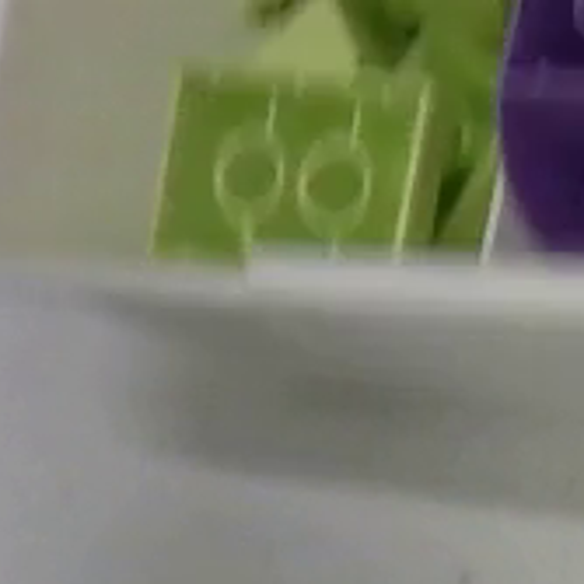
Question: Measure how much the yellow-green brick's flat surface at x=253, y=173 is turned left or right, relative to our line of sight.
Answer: 41° left

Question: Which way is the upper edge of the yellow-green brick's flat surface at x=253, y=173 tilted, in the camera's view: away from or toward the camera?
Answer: away

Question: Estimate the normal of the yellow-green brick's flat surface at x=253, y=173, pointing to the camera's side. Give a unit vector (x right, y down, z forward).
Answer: (-0.61, -0.31, -0.73)

